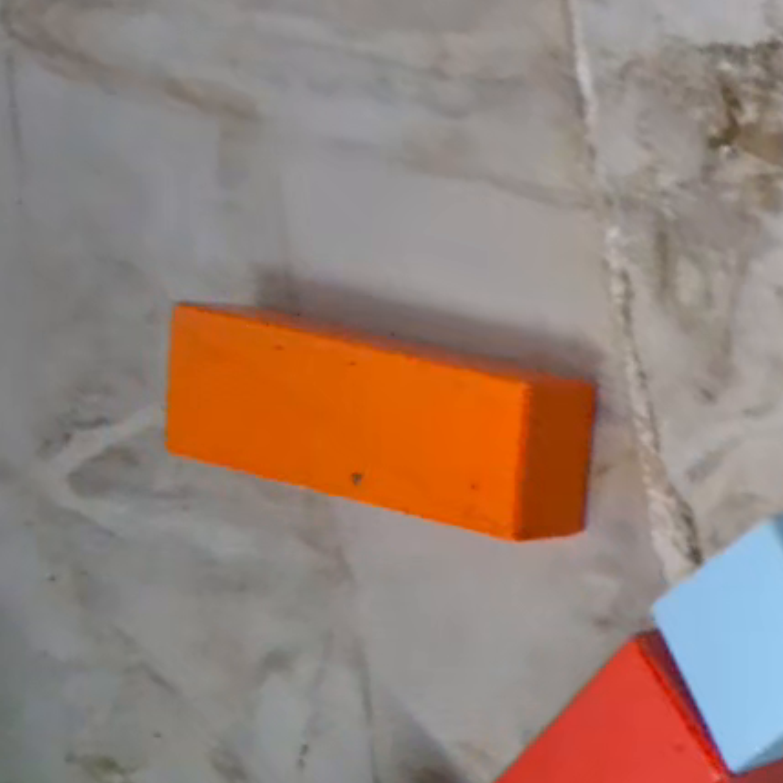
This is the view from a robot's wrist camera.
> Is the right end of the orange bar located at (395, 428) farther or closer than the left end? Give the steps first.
Ends: right (597, 481); left (152, 364)
Axis, left to right (right, down, forward): [0.59, 0.17, -0.79]
Result: closer
